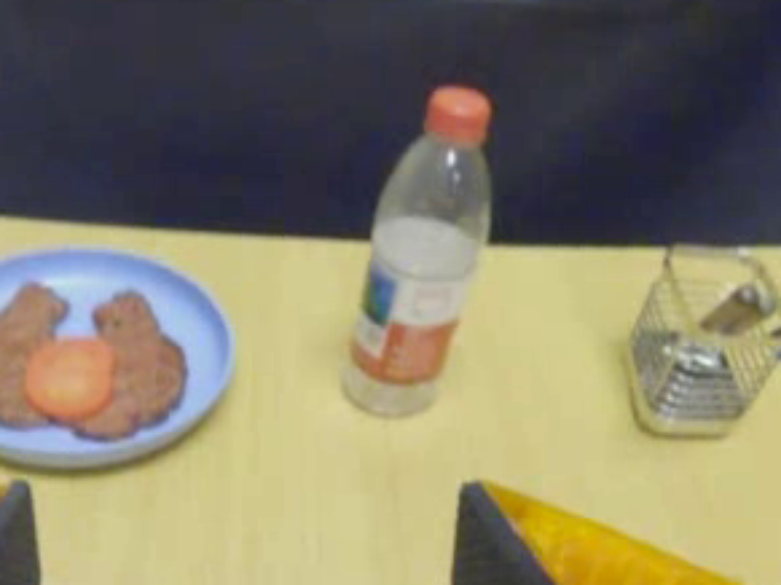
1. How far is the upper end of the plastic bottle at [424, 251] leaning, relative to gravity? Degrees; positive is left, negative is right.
-2
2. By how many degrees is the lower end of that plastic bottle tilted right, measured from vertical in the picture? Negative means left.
-14
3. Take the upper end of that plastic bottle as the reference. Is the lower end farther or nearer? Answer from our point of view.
Farther
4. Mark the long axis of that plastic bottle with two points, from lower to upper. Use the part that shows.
[379, 415] and [463, 86]
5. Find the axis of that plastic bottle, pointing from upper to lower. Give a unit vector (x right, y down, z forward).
[-0.18, 0.84, 0.51]
